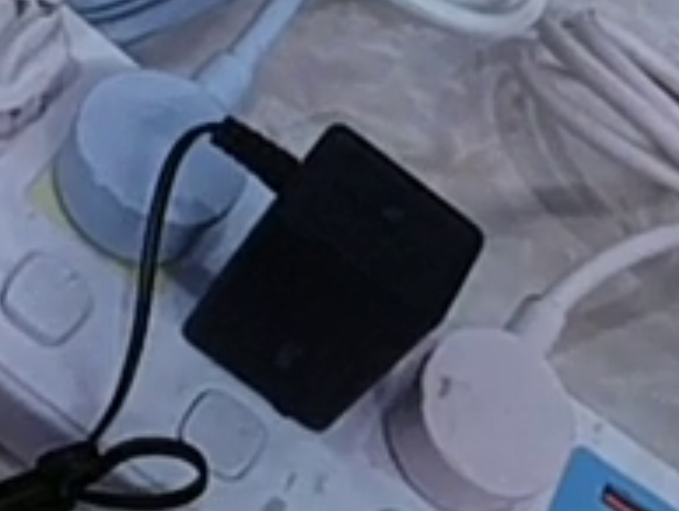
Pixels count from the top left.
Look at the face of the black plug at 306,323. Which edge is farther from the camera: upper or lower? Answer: Lower.
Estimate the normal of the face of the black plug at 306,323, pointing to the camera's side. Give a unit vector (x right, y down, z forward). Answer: x=-0.35, y=0.68, z=-0.65
